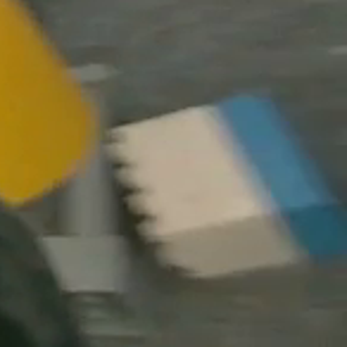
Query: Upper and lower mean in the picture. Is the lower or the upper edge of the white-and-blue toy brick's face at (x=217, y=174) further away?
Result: The upper edge.
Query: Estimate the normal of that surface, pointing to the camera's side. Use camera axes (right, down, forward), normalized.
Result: (-0.30, -0.59, -0.75)
